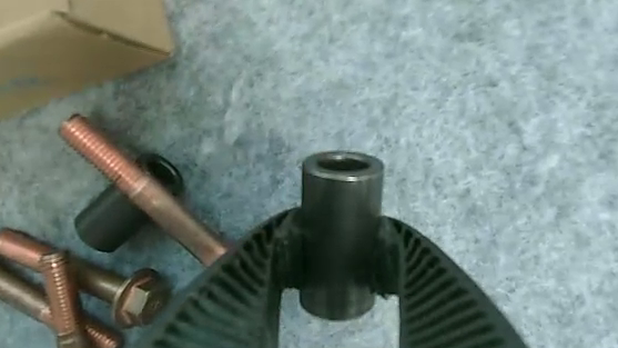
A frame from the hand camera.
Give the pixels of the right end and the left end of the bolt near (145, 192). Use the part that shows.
(219, 258) and (64, 121)
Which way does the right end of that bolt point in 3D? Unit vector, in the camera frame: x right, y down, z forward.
(0.74, 0.67, 0.00)
